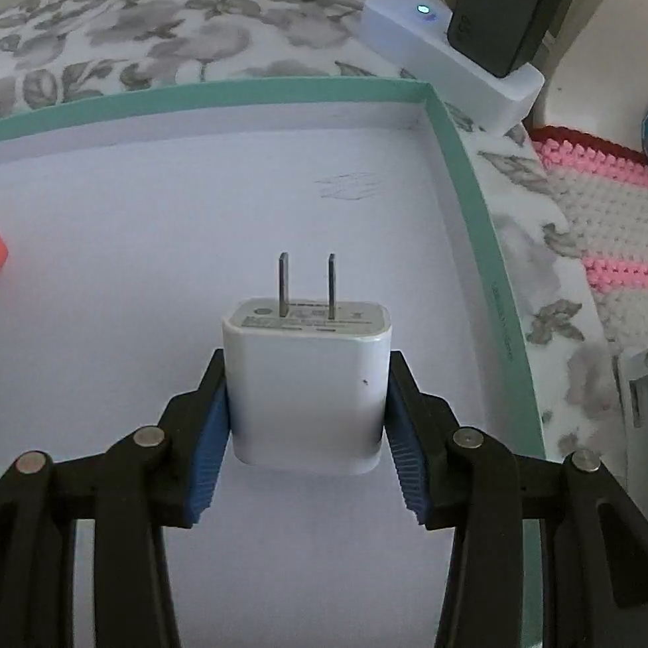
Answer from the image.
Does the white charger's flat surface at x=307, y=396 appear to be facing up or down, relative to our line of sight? down
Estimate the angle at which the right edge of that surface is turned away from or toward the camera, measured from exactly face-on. toward by 8 degrees
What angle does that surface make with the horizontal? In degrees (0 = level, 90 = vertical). 40 degrees
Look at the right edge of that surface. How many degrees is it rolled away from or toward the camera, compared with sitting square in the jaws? toward by 7 degrees
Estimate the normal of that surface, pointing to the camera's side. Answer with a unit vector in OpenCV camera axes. (-0.08, 0.35, -0.93)
